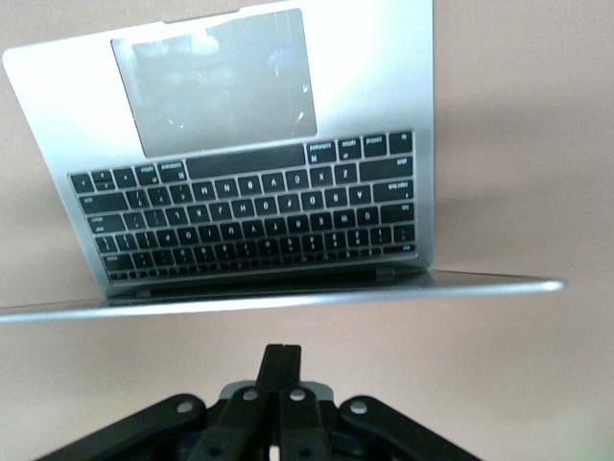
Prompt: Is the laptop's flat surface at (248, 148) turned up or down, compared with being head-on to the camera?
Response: Down.

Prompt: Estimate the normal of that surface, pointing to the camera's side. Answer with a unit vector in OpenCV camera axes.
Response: x=-0.05, y=0.39, z=-0.92

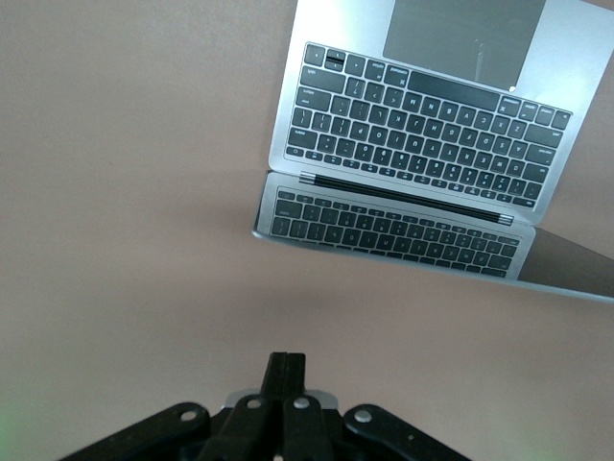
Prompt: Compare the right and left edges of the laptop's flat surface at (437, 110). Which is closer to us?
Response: Left.

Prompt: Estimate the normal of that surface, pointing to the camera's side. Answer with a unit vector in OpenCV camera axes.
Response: x=0.08, y=0.30, z=-0.95

